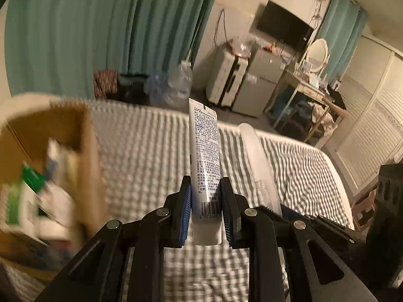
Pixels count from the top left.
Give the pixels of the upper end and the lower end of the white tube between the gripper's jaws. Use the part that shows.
(203, 98) and (209, 245)
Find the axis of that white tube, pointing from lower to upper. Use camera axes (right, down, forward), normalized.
x=-0.02, y=-0.91, z=0.42
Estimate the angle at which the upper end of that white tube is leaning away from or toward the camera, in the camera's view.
21 deg away
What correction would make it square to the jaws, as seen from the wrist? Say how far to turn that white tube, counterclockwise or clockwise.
turn it 3 deg clockwise
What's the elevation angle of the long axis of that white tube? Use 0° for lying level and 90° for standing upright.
15 deg
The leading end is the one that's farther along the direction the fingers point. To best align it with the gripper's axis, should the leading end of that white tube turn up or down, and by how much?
turn it 46 deg down
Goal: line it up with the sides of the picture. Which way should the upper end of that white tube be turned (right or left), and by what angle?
turn it 2 deg right
